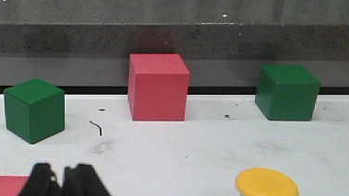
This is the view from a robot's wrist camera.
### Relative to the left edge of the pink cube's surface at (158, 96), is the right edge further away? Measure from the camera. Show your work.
Normal (right, down, forward): x=0.17, y=0.46, z=-0.87
Result: Yes.

